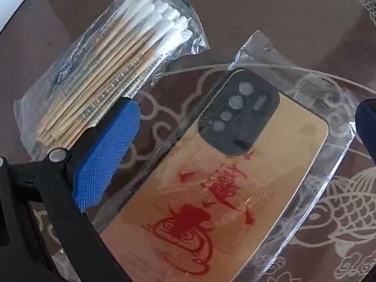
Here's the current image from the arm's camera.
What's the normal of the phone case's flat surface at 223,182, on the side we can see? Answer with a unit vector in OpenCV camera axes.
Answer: (-0.02, -0.14, -0.99)
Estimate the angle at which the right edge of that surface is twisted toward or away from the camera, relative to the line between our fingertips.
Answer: 10° away from the camera
